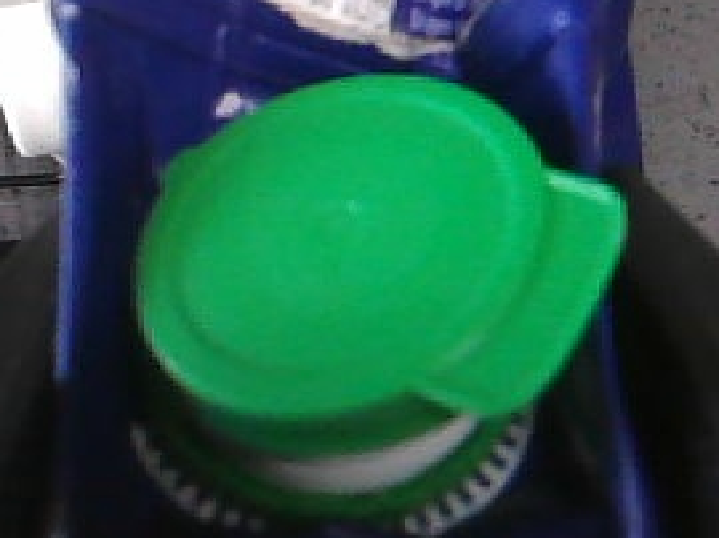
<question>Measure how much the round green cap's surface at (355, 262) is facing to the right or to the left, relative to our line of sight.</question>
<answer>9° left</answer>
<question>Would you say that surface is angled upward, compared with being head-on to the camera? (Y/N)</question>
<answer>Y</answer>
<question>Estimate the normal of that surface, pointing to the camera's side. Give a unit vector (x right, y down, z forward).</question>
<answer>(-0.13, -0.55, -0.82)</answer>
